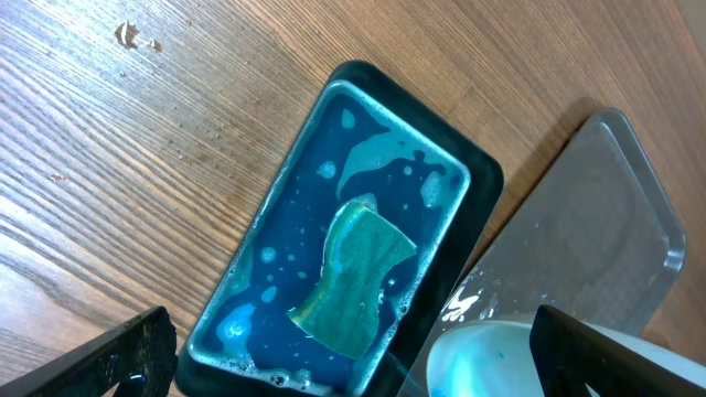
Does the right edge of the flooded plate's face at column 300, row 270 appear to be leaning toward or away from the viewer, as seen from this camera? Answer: away
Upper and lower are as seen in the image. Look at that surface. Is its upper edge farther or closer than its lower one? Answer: closer
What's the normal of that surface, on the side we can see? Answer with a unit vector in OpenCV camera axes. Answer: x=0.34, y=0.13, z=-0.93
